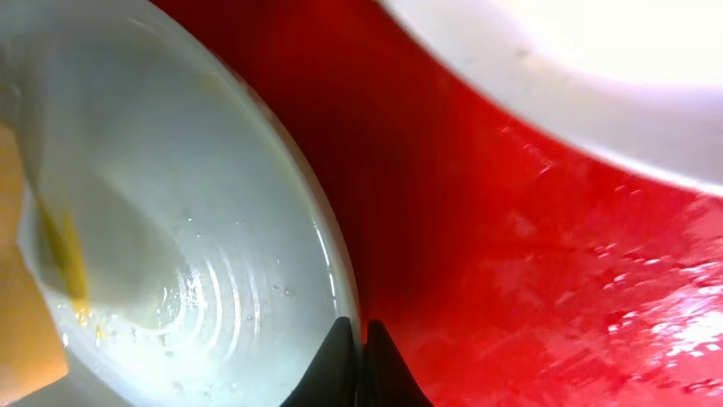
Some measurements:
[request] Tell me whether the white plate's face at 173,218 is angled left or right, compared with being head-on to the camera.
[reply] left
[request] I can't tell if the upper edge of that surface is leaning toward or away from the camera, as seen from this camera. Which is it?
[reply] toward the camera
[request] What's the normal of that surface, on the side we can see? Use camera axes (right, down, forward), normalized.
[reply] [-0.29, 0.26, -0.92]
